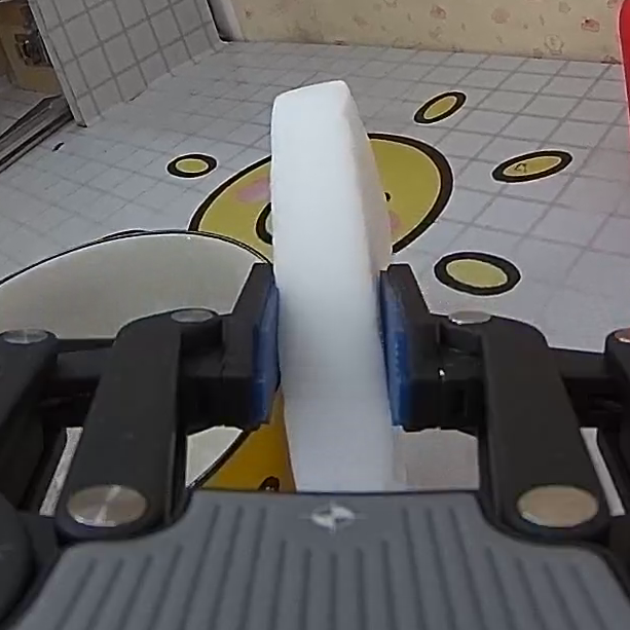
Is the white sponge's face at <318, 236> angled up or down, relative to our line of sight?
up
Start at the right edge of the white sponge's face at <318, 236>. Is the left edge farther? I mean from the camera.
yes
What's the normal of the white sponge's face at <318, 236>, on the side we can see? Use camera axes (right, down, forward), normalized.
[-0.13, -0.47, -0.87]
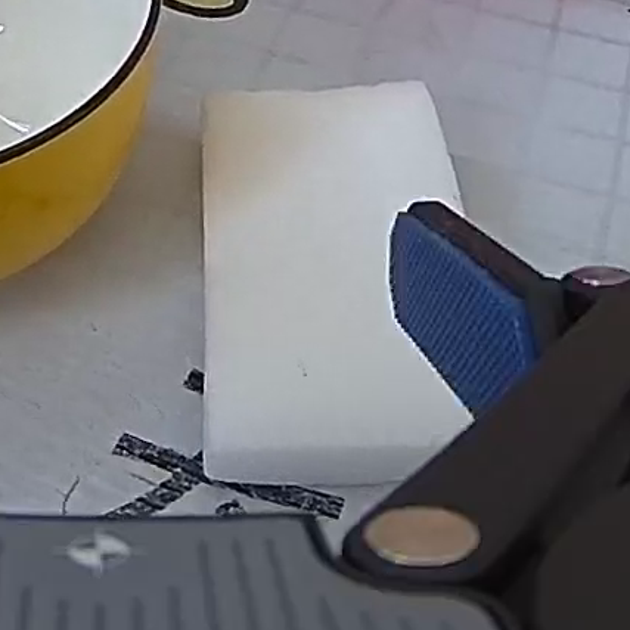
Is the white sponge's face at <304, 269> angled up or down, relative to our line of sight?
up
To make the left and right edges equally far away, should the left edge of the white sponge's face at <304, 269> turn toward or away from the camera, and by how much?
turn it away from the camera by 1 degree
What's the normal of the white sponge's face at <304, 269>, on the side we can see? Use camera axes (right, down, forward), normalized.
[0.02, -0.55, -0.83]
